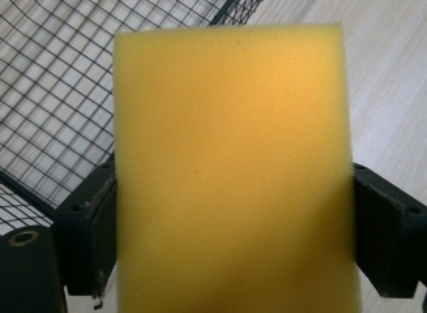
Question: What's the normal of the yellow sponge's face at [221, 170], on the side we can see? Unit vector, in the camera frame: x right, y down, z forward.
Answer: (0.01, -0.02, -1.00)

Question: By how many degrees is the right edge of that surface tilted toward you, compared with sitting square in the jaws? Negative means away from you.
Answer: 1

